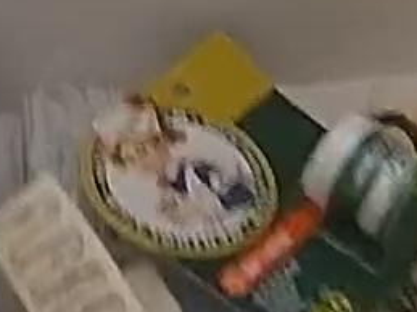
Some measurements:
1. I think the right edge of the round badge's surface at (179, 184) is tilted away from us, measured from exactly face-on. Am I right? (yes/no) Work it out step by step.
Normal (right, down, forward): x=0.25, y=-0.67, z=-0.70
Result: yes
